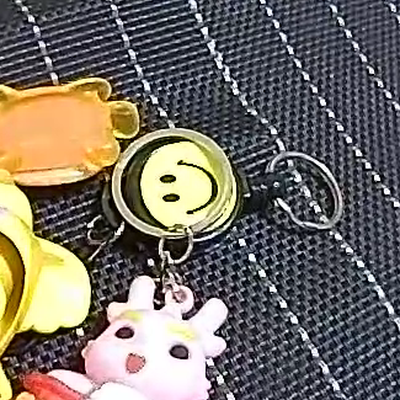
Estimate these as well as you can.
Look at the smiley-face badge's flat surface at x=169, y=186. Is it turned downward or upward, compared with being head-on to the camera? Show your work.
Normal (right, down, forward): (0.04, -0.40, -0.92)
Result: up
